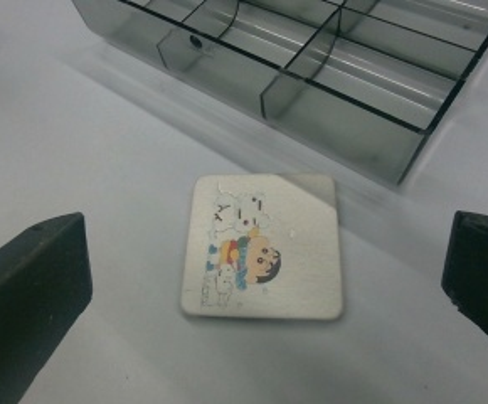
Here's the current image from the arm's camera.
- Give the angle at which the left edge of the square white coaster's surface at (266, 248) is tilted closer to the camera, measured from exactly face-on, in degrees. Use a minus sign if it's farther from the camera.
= -3
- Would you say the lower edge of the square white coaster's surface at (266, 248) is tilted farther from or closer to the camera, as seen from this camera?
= Closer.
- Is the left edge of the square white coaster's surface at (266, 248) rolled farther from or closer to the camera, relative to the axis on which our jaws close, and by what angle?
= Farther by 8°.
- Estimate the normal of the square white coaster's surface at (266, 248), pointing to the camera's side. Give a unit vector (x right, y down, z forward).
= x=-0.11, y=-0.42, z=-0.90
